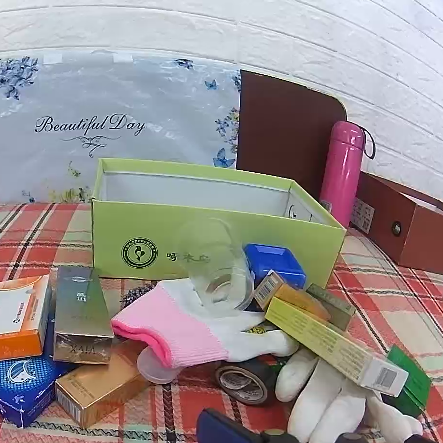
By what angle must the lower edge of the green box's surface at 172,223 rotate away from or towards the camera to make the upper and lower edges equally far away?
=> turn it 26 degrees towards the camera
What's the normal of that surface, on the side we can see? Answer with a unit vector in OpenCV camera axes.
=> (0.23, 0.43, -0.87)
